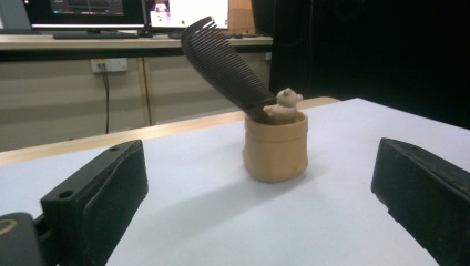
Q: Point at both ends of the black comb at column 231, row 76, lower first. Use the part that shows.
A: column 272, row 121 and column 187, row 28
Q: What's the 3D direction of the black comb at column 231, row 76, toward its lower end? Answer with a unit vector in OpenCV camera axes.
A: [0.60, 0.53, 0.60]
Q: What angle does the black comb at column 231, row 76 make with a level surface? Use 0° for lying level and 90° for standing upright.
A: 45 deg
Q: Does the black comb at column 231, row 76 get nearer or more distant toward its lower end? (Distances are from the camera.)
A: more distant
